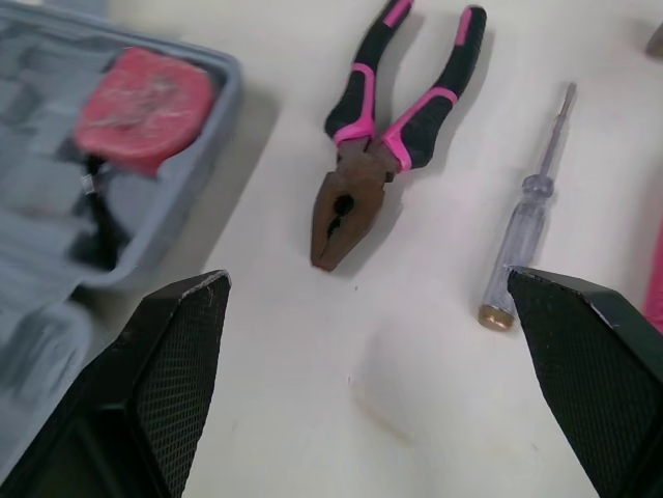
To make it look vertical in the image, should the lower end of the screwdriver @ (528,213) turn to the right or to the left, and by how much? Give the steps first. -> Ends: lower (484,326); upper (578,84)
Result: Turn it right by 21 degrees
